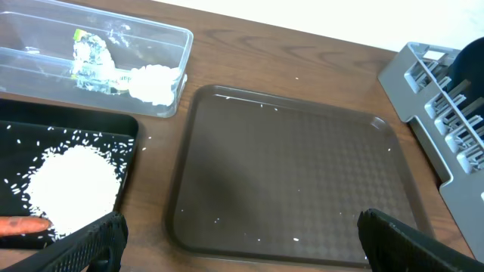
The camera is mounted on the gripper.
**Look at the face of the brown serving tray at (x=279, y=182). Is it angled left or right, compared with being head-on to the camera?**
Right.

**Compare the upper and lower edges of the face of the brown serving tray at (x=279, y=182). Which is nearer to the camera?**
Lower.

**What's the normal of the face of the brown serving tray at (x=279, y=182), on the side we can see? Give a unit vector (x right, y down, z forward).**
x=0.19, y=-0.58, z=-0.79

